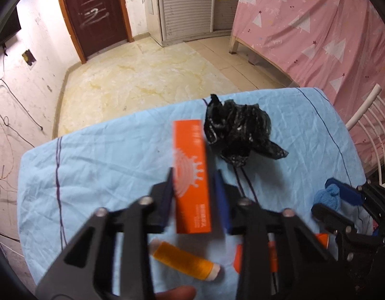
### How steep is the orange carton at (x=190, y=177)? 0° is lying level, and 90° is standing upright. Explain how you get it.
Ends: upper (x=188, y=120); lower (x=194, y=233)
Axis, lower to upper (right, down, forward): x=-0.05, y=-0.92, z=0.39
Up: x=0.01, y=-0.40, z=-0.92
Result: 1 degree

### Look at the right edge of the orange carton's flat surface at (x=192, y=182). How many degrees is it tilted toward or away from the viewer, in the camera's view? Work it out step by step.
Normal (right, down, forward): x=0.00, y=-0.39, z=-0.92
Result: 0 degrees

